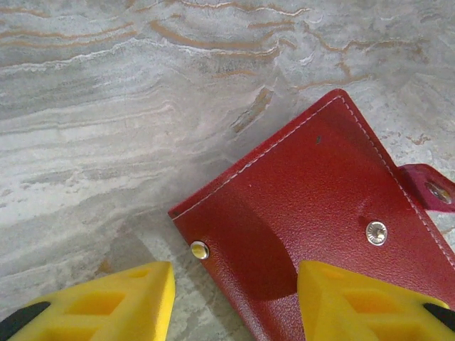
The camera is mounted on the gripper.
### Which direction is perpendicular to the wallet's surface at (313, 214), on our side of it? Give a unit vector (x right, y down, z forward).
x=0.18, y=-0.08, z=-0.98

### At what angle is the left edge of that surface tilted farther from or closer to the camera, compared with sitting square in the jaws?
closer by 12°

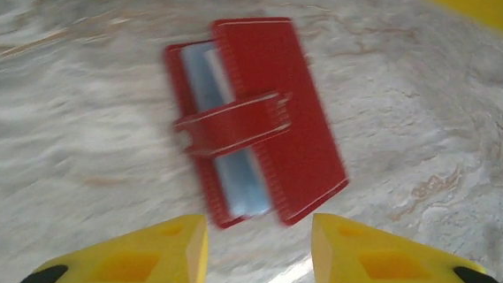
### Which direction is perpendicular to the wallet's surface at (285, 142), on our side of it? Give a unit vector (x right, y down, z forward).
x=0.64, y=-0.20, z=-0.75

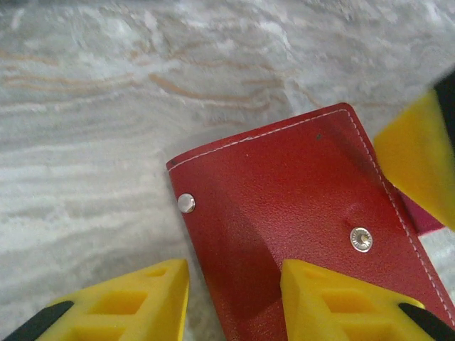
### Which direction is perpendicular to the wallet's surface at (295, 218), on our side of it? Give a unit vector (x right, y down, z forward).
x=0.15, y=-0.23, z=-0.96

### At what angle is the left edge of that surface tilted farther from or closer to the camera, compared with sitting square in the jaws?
closer by 10°

